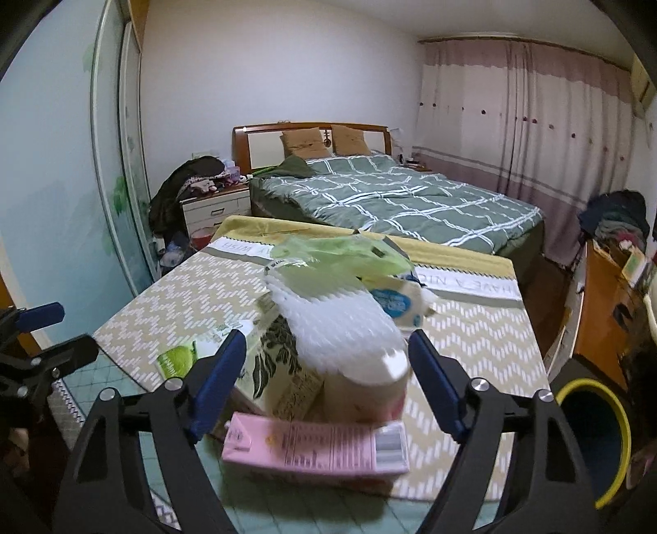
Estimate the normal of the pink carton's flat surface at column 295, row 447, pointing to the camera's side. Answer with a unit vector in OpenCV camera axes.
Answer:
x=-0.03, y=-0.85, z=-0.52
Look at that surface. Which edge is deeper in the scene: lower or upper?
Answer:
the upper edge
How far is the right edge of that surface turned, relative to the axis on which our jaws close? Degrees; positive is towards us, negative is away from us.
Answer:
2
